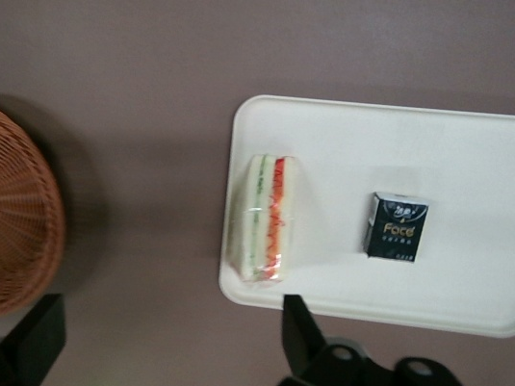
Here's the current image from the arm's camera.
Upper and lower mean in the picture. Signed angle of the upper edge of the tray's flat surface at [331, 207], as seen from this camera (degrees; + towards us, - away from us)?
19
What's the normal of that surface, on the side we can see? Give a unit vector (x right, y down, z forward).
[0.01, 0.29, -0.96]
